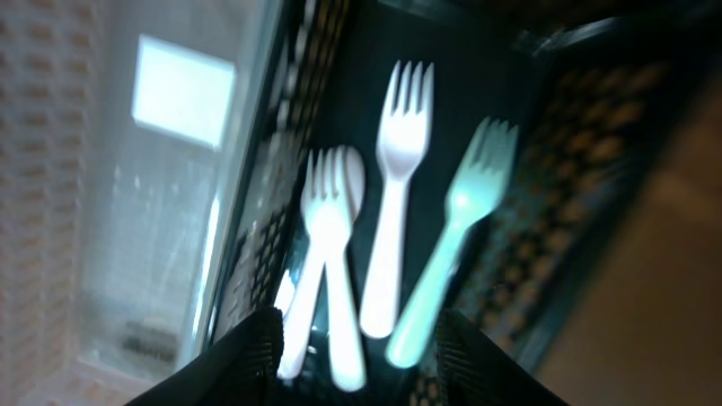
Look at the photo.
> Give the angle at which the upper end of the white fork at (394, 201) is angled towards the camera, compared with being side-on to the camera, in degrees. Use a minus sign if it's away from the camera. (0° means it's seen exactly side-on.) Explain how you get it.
Ends: upper (413, 62); lower (375, 337)
Axis, lower to upper (right, down, forward): [0.11, -0.95, -0.29]
Result: 19
